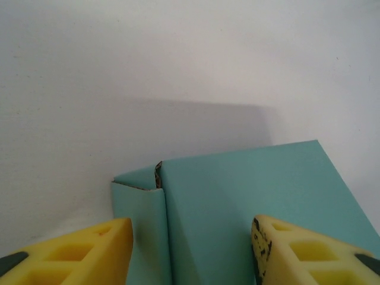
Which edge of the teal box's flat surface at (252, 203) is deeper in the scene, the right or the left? right
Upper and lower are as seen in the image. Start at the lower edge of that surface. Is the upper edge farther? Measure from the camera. yes
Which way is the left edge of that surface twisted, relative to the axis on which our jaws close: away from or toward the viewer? toward
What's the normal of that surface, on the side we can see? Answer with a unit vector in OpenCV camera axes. (0.49, -0.47, -0.73)
